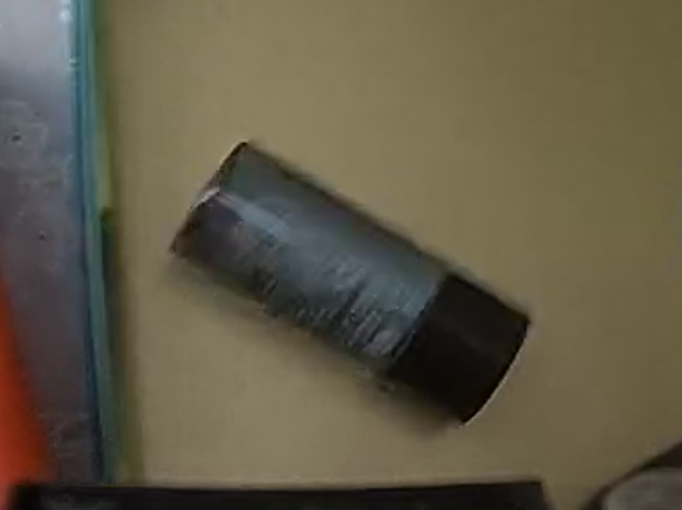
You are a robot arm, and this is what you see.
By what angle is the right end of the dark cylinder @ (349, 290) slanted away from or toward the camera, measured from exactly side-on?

Away by 1 deg.

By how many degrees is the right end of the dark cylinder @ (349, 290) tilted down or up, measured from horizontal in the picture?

Down by 34 deg.

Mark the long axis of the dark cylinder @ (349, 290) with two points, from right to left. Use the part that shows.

(500, 387) and (200, 189)

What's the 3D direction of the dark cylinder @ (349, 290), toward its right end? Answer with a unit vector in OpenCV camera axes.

[0.83, 0.56, 0.00]

